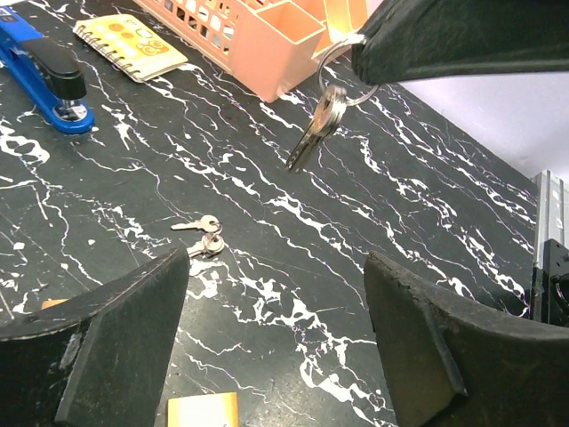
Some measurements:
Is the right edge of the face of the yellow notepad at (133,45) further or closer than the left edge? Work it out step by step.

Normal (right, down, forward): x=0.39, y=-0.54, z=-0.74
Result: further

